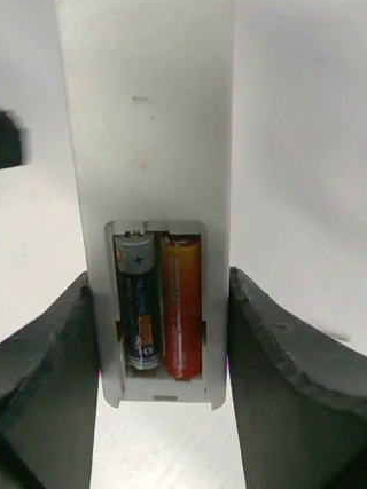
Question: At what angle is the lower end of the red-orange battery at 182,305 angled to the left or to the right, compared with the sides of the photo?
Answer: 2 deg to the right.

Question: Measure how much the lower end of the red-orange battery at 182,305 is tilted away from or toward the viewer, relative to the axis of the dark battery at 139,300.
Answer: 0 deg.

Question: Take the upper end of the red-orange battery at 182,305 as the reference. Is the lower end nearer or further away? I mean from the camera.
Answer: Further away.

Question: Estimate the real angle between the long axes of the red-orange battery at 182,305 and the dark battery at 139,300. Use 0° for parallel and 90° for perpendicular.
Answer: 1 deg.

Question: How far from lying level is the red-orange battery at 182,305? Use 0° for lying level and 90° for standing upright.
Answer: 25 deg.

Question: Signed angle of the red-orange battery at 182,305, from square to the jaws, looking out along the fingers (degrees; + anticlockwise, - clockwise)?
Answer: 3

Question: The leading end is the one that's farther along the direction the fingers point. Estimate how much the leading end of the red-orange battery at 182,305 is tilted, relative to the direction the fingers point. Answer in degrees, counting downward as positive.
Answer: -66

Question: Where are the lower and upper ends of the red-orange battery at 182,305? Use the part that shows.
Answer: 184,379 and 179,234

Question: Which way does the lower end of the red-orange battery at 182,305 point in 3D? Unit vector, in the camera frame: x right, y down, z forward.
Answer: x=0.03, y=0.87, z=0.50

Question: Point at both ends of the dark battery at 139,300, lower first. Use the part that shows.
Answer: 144,369 and 134,233

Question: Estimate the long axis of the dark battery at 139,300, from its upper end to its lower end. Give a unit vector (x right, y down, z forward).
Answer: x=0.02, y=0.86, z=0.50

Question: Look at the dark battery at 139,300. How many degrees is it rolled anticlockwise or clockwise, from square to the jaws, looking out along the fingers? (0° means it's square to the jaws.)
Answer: 2 deg anticlockwise.

